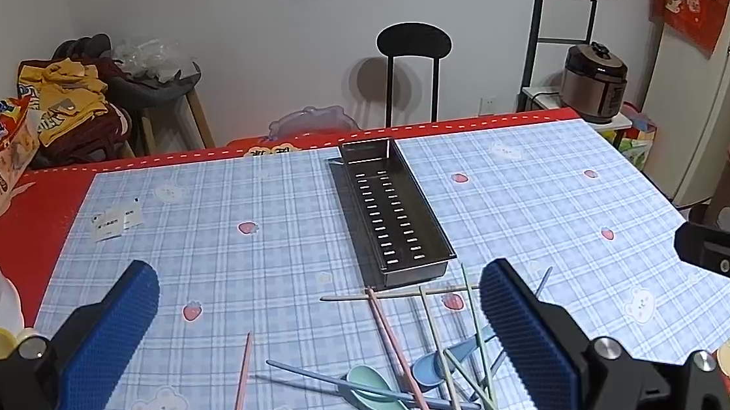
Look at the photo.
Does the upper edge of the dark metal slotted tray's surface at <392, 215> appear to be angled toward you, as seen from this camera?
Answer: Nope.
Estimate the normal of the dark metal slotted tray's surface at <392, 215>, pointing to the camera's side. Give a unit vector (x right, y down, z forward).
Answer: (0.04, -0.77, -0.64)
